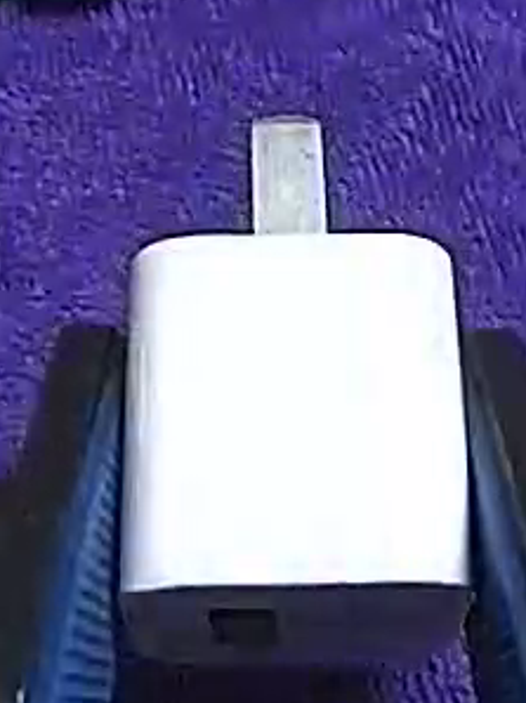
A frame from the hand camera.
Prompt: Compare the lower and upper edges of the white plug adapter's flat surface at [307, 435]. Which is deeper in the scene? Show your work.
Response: Normal (right, down, forward): x=0.00, y=-0.37, z=-0.93
Result: upper

